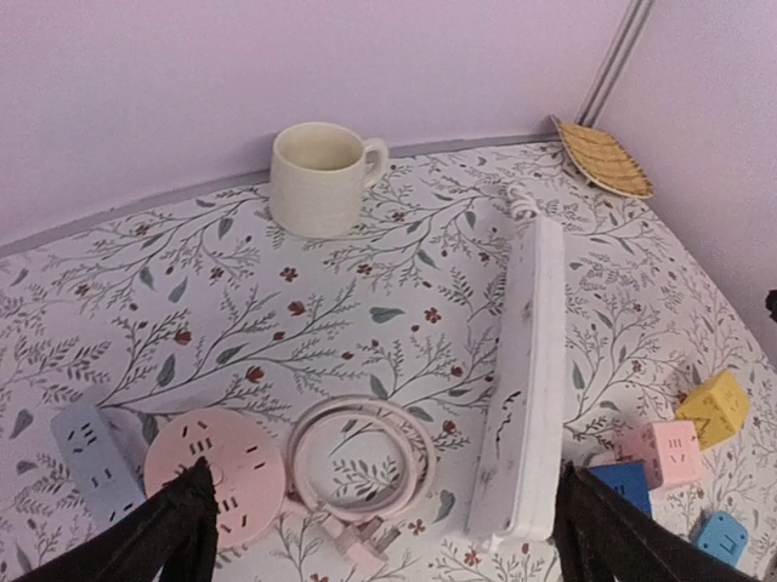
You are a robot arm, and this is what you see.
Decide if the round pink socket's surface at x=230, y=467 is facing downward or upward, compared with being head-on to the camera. up
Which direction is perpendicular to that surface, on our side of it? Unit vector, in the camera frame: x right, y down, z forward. (0.19, -0.59, -0.79)
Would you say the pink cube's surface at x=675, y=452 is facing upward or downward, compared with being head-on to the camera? up
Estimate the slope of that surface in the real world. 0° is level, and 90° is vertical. 0°
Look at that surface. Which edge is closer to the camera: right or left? left
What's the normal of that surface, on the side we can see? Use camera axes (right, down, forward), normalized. (0.18, -0.59, -0.79)
